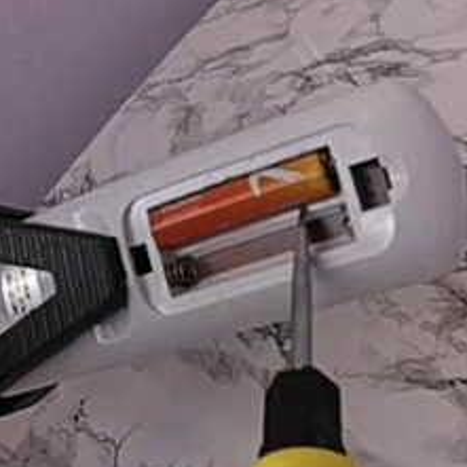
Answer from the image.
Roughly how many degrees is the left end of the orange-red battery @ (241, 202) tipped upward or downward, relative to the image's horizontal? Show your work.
Ends: left (152, 235); right (331, 170)
Result: 20 degrees down
